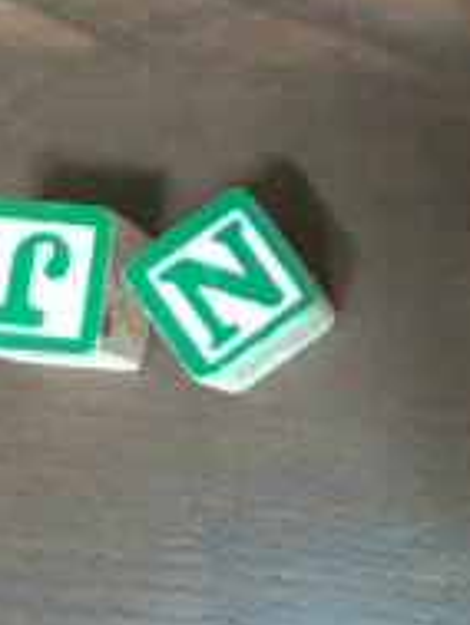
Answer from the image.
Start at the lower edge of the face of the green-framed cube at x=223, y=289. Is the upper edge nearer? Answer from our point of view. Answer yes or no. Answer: No
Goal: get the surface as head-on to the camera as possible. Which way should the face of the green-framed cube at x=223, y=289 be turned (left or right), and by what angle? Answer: Turn it 13° right
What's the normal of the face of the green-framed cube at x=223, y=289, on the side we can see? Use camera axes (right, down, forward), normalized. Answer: (-0.21, -0.12, -0.97)
